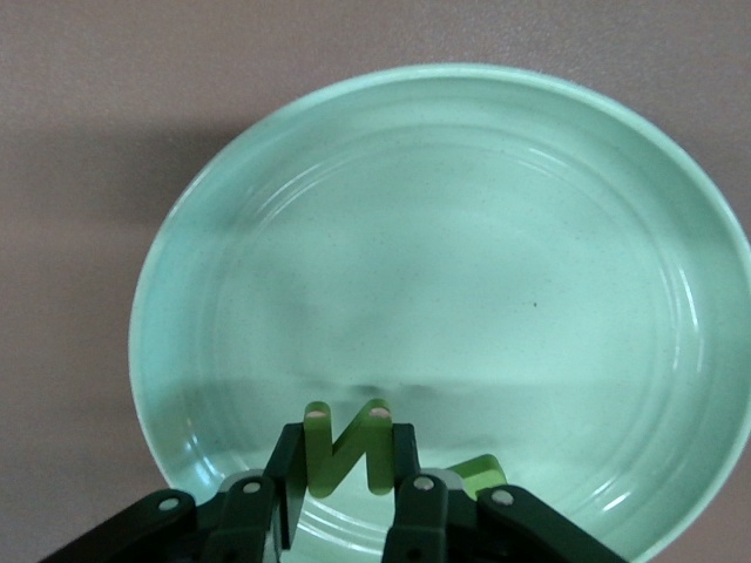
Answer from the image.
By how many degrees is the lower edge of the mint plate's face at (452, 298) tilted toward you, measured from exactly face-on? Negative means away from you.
-20
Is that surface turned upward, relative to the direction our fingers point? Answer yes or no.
No
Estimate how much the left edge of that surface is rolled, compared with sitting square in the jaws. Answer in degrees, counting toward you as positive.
-4
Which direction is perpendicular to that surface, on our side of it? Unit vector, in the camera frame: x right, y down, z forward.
x=-0.07, y=0.30, z=-0.95
